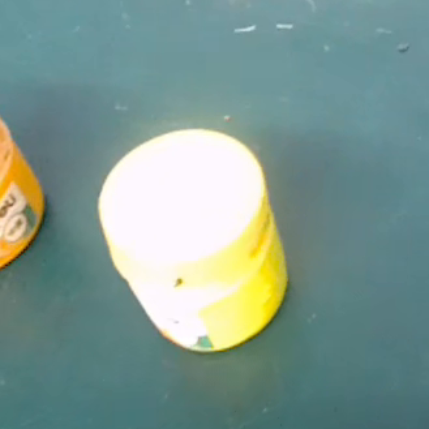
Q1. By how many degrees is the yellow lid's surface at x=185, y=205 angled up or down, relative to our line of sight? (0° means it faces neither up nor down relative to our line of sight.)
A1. 34° up

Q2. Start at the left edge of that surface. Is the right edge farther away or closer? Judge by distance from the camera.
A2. closer

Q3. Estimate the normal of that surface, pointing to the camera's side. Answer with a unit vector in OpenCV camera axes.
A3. x=-0.19, y=-0.54, z=-0.82

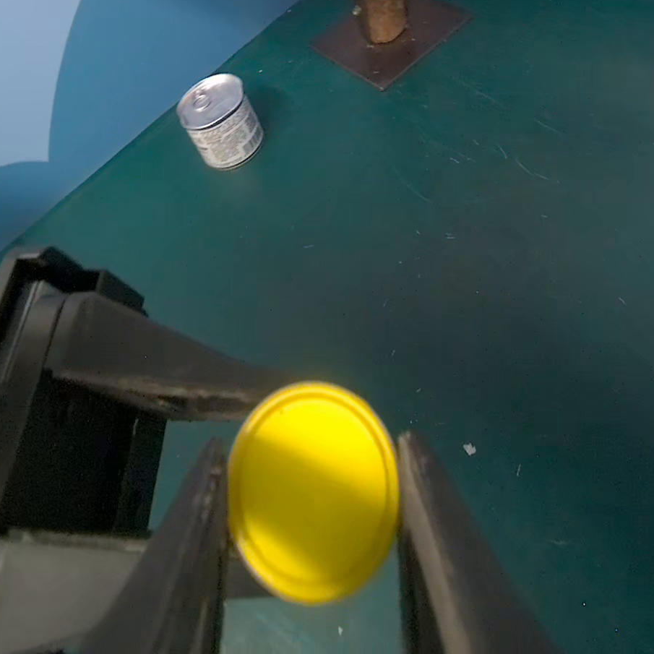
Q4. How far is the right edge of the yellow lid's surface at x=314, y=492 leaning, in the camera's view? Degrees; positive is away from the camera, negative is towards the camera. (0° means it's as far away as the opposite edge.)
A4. -2

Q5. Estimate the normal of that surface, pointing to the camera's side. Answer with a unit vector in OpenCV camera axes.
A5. x=0.00, y=-0.07, z=-1.00

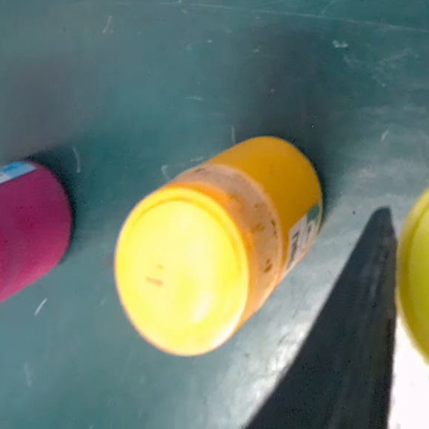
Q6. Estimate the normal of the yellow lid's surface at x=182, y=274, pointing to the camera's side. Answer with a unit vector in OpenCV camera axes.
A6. x=-0.55, y=0.35, z=-0.76

